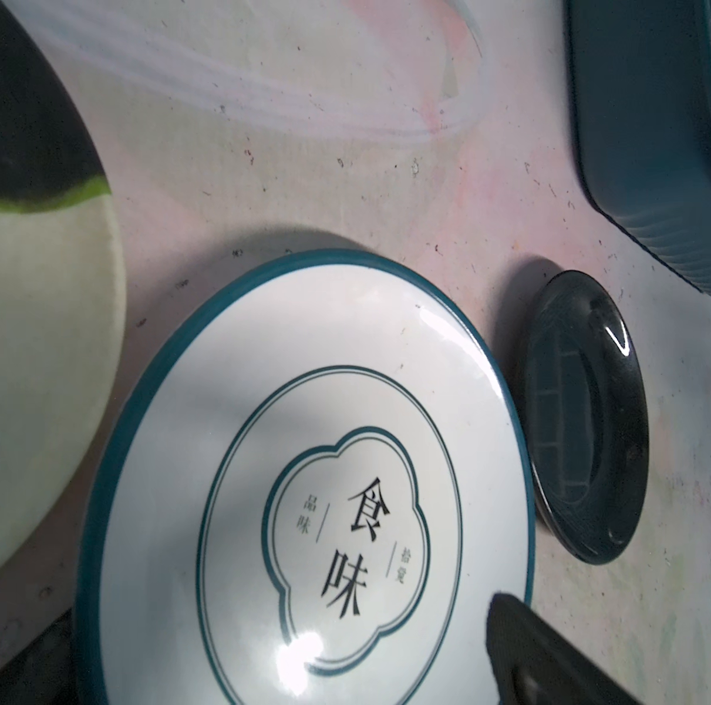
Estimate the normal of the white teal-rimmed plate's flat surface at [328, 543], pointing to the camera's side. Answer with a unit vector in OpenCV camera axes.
[0.67, -0.12, -0.73]
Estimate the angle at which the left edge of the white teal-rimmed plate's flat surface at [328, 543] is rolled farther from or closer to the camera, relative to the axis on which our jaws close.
33 degrees closer
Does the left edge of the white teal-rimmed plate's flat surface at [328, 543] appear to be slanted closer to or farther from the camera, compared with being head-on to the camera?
closer
